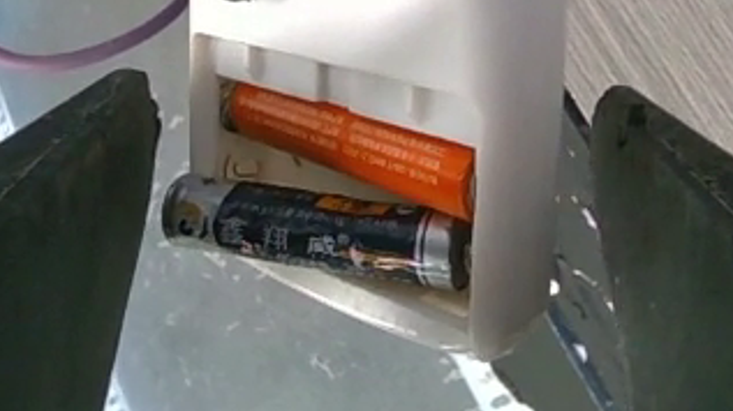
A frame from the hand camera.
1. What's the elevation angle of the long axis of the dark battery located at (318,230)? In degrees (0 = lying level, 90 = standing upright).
13°
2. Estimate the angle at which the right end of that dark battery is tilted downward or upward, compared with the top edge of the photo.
10° down
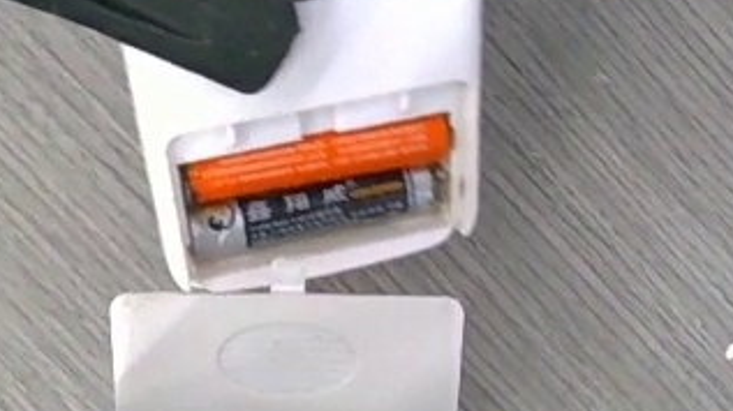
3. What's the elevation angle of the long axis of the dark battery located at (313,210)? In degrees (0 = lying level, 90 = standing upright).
15°
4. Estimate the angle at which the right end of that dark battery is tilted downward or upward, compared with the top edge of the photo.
12° up
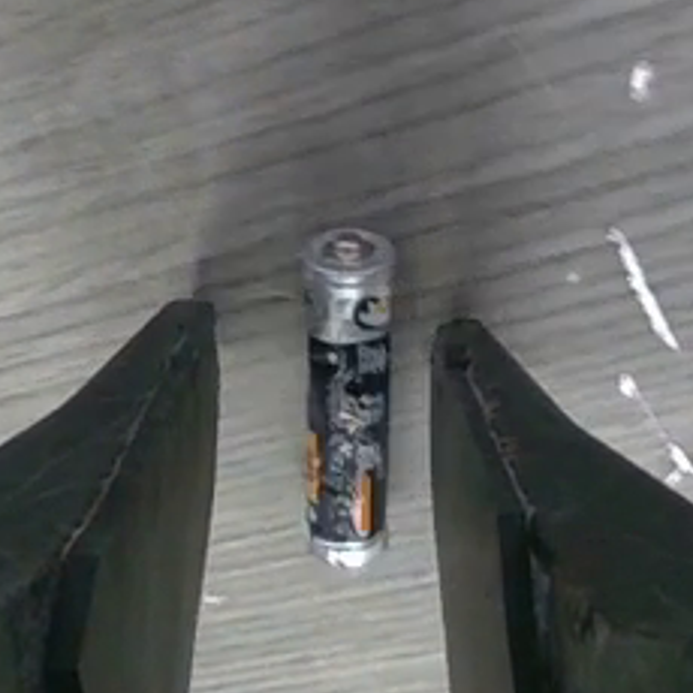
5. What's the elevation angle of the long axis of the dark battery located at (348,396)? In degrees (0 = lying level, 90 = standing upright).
6°
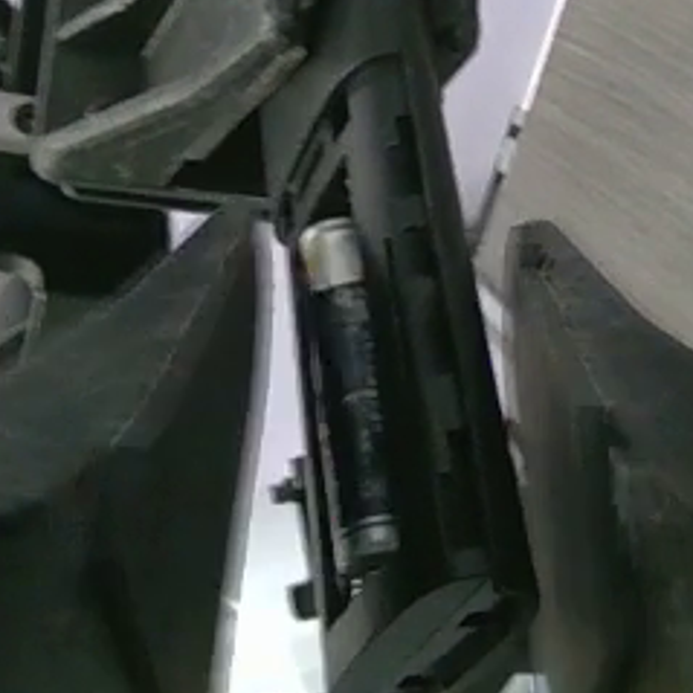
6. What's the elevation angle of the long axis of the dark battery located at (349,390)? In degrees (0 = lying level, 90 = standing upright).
3°
